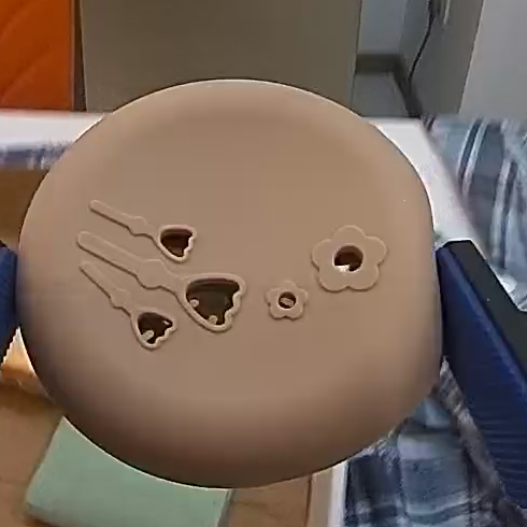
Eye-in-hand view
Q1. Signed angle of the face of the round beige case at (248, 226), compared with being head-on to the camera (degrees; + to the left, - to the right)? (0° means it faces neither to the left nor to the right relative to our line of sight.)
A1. 4

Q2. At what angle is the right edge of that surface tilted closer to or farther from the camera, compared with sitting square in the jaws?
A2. 6 deg closer to the camera

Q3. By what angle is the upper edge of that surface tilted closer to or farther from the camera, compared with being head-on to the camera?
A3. 25 deg farther from the camera

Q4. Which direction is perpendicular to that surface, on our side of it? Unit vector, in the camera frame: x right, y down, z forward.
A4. x=-0.05, y=-0.37, z=-0.93

